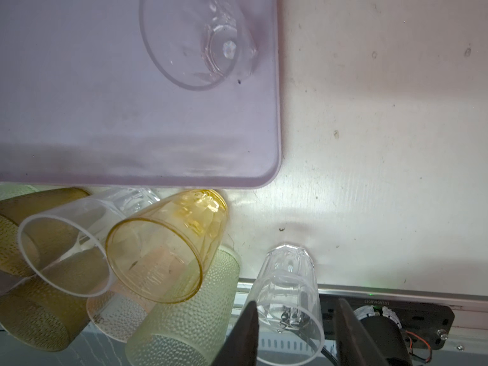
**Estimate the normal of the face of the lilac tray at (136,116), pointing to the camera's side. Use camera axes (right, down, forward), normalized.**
(-0.29, 0.35, -0.89)

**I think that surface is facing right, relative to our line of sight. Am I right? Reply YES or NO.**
NO

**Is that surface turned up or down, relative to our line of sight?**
down

